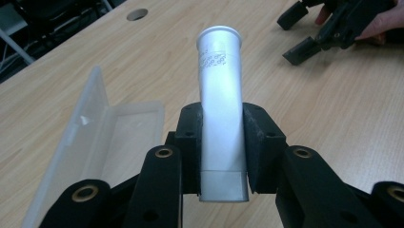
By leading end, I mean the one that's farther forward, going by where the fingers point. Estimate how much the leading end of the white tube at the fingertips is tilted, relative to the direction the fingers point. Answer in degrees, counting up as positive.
51
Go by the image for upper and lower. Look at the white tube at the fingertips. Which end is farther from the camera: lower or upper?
upper
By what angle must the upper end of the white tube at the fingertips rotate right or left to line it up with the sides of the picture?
turn it right by 2 degrees
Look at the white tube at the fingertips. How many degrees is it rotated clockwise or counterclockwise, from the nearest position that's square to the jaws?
0 degrees
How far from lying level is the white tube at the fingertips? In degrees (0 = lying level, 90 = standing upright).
14 degrees
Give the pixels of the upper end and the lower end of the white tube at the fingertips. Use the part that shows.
x=218, y=25 and x=226, y=201
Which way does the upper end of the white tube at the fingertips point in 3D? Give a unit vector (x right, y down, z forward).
x=0.00, y=-0.93, z=0.36
